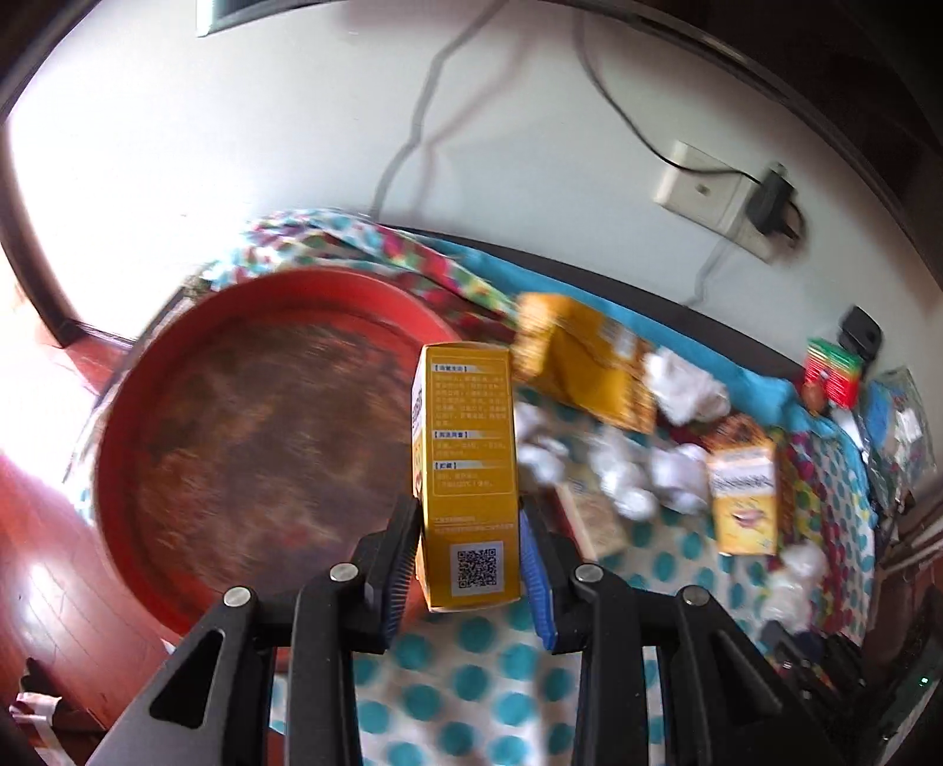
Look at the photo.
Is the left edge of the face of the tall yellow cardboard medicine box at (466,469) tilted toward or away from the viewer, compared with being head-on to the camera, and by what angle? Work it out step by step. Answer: Normal (right, down, forward): [0.14, -0.34, -0.93]
Result: 7° toward
